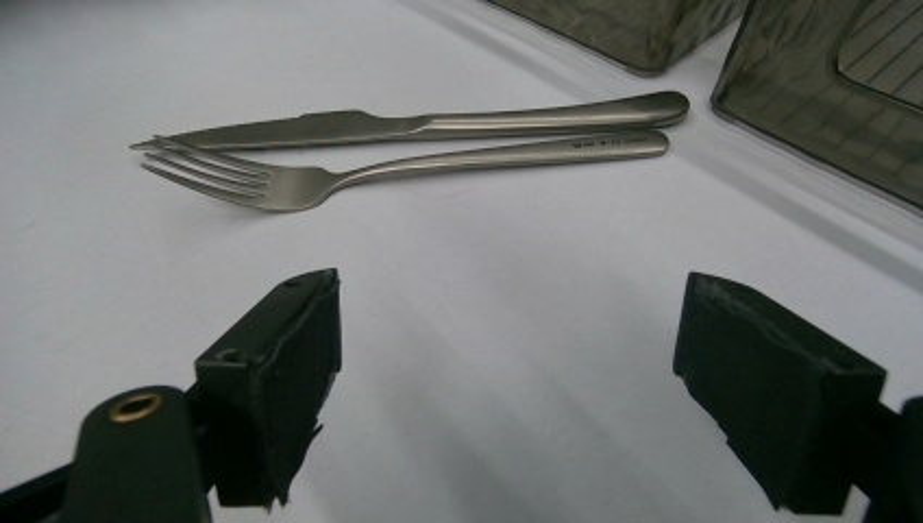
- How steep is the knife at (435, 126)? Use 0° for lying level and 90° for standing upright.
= 0 deg
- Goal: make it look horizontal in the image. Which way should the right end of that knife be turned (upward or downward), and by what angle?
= Turn it 3 deg down
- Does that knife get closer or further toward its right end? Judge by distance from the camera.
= Closer
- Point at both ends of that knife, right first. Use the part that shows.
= (688, 114) and (173, 140)
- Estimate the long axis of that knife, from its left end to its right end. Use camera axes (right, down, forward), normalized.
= [1.00, -0.03, -0.07]
